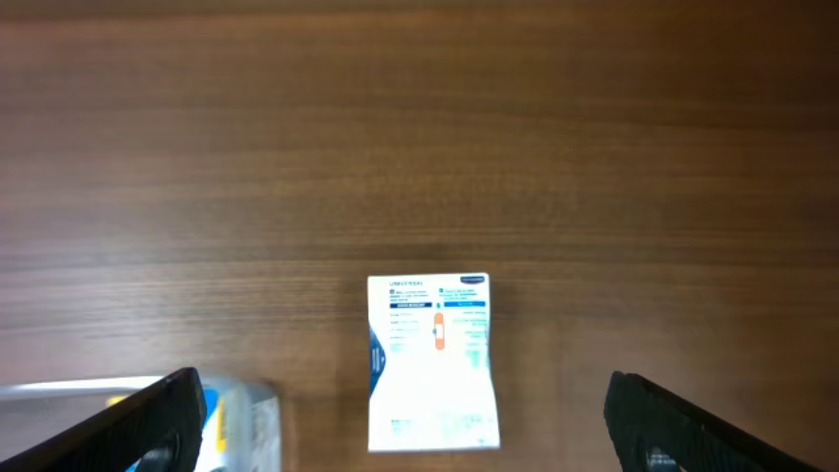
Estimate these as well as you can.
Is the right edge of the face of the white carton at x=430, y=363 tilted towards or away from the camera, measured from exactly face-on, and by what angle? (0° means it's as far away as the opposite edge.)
Away from the camera by 2°.
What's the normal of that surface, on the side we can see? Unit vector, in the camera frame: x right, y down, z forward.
x=0.01, y=-0.26, z=-0.97
